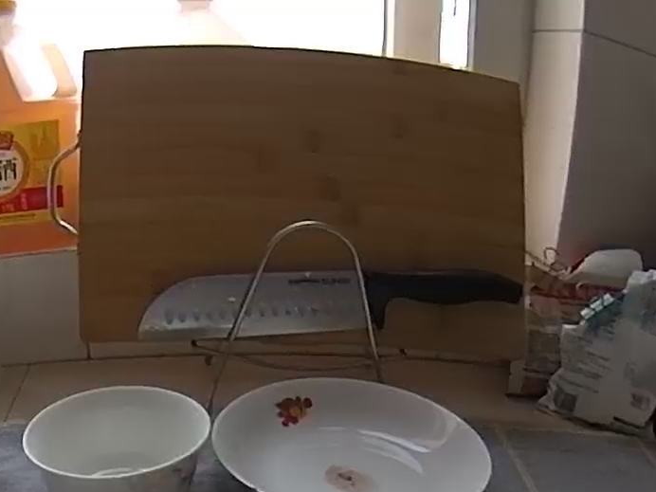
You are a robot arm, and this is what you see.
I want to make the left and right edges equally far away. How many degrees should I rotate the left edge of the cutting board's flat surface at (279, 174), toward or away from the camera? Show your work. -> Normal (right, down, forward): x=0.17, y=-0.14, z=-0.97
Result: Turn it 6 degrees away from the camera.
